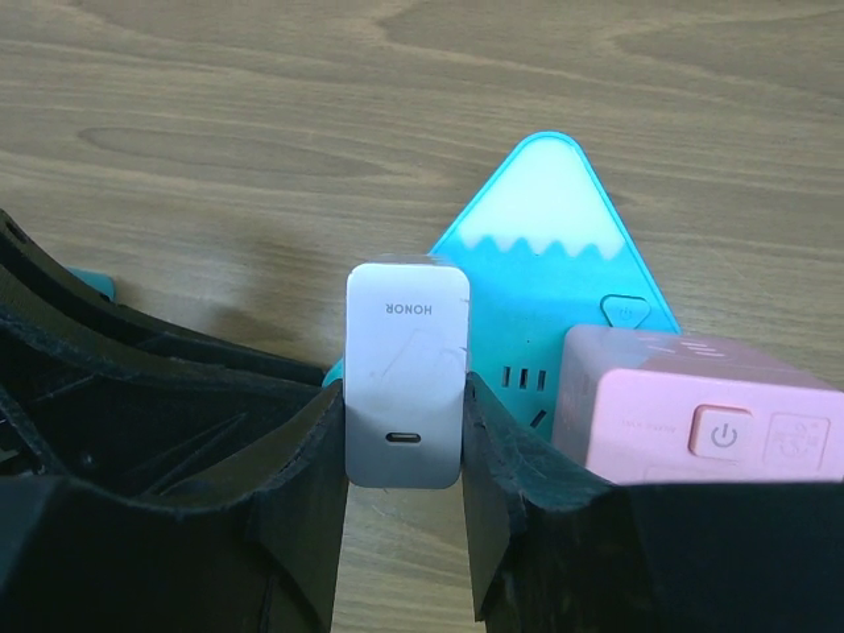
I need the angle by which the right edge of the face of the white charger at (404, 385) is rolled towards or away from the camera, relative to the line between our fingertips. 1° away
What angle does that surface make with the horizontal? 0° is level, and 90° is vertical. 12°
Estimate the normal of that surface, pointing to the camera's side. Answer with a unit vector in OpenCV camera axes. [0.01, 0.07, -1.00]
